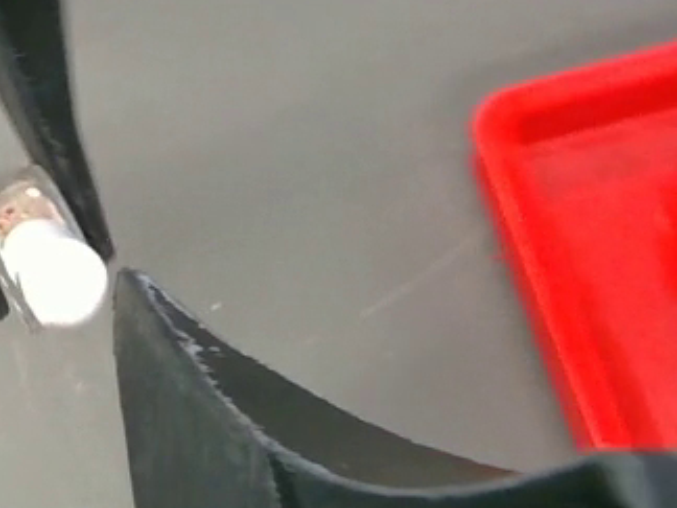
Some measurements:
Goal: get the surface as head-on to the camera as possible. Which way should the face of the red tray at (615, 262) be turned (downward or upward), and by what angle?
Turn it 6° down.
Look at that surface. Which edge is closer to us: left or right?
Left.
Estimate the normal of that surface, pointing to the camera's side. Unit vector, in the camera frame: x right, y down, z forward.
[0.16, -0.10, -0.98]
